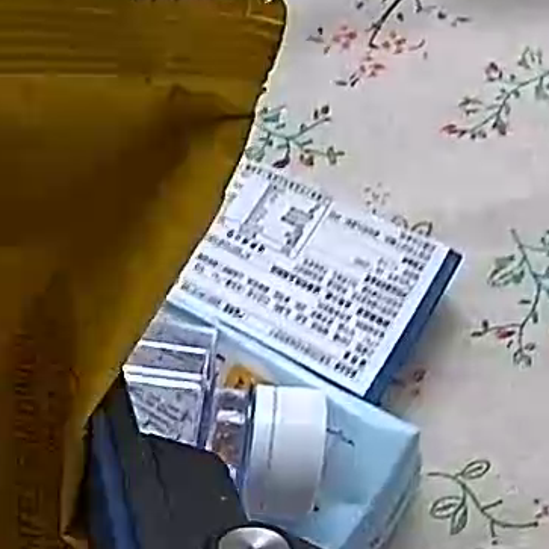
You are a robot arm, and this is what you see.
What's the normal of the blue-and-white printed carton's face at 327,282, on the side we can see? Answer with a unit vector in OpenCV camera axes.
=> [-0.13, -0.49, -0.86]
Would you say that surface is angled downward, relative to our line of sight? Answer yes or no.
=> no
